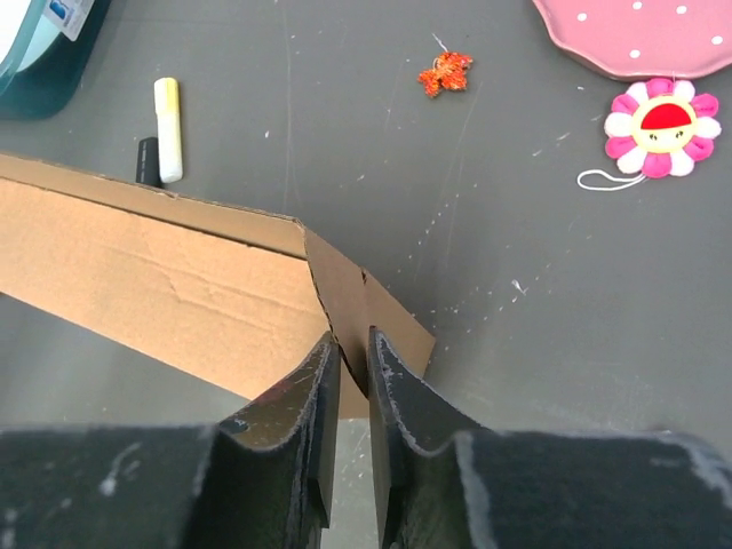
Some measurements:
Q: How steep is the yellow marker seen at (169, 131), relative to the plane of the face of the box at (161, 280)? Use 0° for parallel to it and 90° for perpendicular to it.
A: 2 deg
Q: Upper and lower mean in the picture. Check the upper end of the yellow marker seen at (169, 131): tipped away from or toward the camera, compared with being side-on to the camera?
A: Away
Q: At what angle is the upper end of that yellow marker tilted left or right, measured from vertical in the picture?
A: 4 deg left
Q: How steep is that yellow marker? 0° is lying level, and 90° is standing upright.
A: 3 deg
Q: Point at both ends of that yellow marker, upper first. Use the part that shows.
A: (165, 77) and (172, 182)
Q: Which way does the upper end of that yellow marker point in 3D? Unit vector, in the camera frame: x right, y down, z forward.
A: x=-0.16, y=-0.96, z=0.21
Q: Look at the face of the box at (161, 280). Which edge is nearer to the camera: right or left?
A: Right
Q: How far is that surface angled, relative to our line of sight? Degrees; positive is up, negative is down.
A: 14
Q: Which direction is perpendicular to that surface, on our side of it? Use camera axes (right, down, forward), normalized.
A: x=-0.31, y=-0.20, z=-0.93
